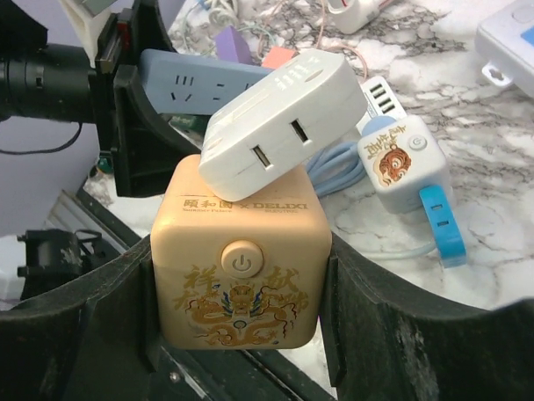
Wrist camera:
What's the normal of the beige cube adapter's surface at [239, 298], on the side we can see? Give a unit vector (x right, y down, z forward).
(0.07, 0.46, -0.89)
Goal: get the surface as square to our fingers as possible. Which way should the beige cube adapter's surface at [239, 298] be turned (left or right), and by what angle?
Turn it 3 degrees left.
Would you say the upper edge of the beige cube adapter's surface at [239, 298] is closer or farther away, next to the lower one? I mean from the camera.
Closer.
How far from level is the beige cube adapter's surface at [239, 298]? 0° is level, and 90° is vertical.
57 degrees.
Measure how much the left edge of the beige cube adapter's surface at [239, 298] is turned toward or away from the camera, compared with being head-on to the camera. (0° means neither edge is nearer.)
1 degree toward the camera.
